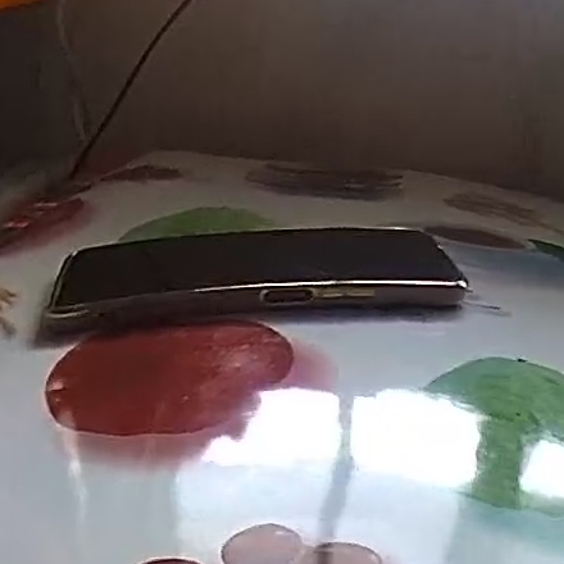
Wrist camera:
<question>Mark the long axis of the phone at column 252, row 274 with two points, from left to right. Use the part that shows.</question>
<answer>column 38, row 305 and column 469, row 270</answer>
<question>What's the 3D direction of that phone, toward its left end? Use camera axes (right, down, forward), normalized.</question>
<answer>(-0.99, 0.02, -0.13)</answer>
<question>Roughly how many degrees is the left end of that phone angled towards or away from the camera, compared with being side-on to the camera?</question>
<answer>6 deg towards</answer>
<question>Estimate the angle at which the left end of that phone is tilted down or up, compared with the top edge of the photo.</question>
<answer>5 deg down</answer>
